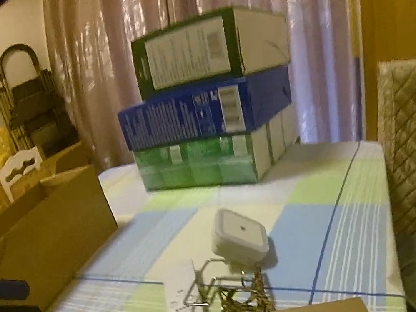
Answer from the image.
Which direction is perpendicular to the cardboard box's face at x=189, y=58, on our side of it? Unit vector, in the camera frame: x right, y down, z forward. x=-0.46, y=0.39, z=-0.80
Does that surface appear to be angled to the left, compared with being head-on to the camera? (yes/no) Yes.
